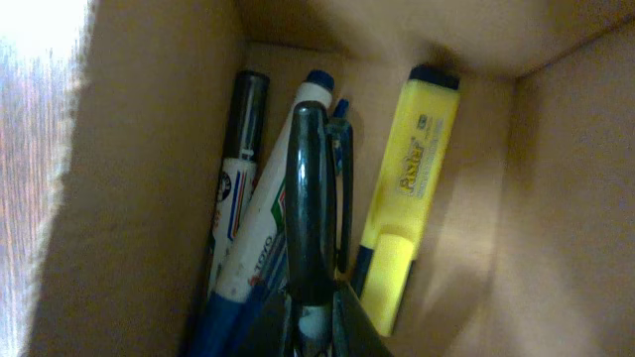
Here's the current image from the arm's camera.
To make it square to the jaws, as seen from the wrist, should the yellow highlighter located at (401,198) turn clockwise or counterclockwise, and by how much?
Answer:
Turn it 18° CCW.
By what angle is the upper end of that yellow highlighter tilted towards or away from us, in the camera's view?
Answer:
6° away.
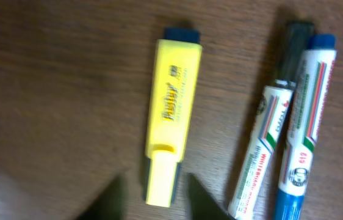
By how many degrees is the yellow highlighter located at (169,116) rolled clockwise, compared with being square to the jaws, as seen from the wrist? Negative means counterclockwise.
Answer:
6
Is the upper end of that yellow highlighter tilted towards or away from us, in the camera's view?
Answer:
Towards.
